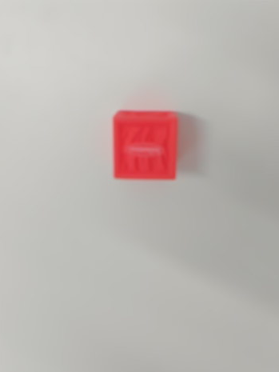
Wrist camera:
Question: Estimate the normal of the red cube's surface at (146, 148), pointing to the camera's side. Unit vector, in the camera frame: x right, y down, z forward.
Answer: x=0.01, y=0.21, z=-0.98

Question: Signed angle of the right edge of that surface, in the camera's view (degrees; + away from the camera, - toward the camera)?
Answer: 1

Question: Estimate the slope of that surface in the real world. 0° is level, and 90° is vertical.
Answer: 3°

